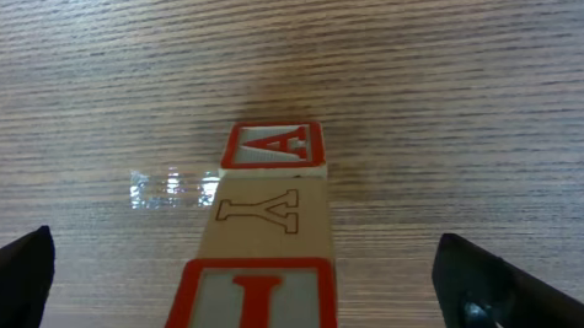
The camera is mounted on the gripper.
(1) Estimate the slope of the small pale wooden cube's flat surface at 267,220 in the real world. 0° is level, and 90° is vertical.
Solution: 87°
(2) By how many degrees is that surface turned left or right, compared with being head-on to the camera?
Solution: 5° left
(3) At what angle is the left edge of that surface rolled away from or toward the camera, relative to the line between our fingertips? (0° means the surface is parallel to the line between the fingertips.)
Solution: 6° away
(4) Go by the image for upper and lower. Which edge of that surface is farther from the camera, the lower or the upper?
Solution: upper
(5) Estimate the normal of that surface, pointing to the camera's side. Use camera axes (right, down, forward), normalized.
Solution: x=-0.03, y=-0.82, z=-0.57
